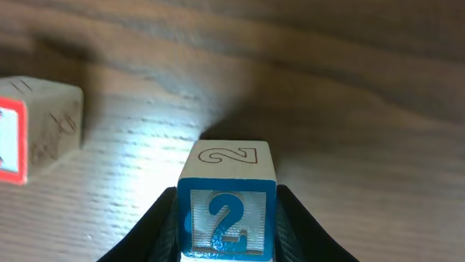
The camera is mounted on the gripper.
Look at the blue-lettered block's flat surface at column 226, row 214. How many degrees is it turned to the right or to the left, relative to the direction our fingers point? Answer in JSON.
{"direction": "left", "degrees": 4}

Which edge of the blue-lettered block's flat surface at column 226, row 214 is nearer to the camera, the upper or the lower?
the upper edge

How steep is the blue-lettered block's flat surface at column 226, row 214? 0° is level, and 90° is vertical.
3 deg

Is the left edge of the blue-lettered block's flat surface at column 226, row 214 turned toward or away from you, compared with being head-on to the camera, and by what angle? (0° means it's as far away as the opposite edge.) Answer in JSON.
{"direction": "away", "degrees": 4}

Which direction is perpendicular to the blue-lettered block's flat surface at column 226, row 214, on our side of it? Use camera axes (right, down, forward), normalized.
x=-0.04, y=0.28, z=-0.96

